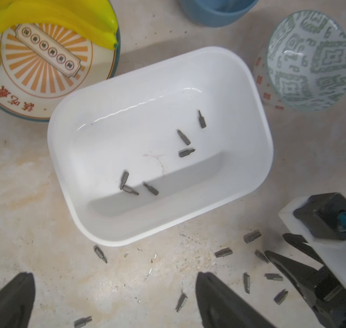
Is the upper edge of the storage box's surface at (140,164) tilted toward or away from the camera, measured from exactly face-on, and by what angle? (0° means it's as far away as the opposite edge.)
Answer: away by 3°
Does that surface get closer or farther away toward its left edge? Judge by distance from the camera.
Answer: closer
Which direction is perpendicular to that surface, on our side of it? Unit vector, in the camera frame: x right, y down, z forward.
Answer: [0.40, -0.05, -0.92]
